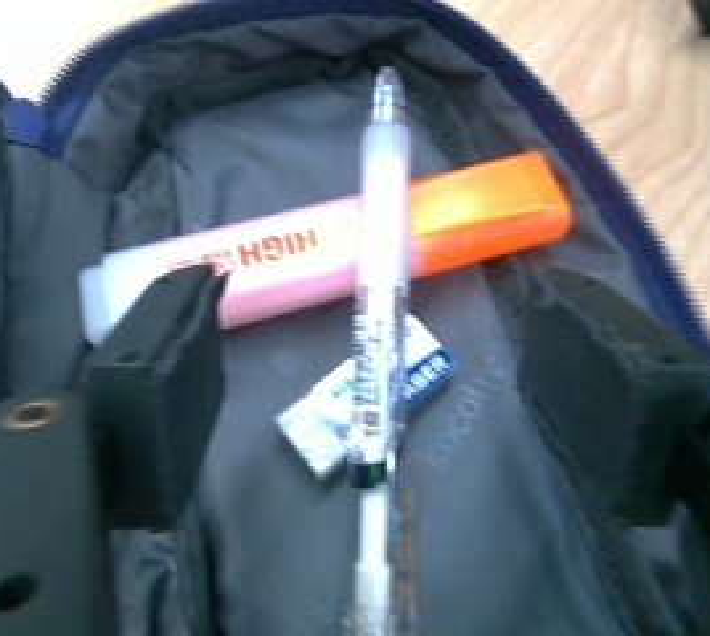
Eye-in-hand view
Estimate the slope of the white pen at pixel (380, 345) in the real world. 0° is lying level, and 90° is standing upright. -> 14°
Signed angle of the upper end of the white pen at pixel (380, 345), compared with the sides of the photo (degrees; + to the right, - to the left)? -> 2
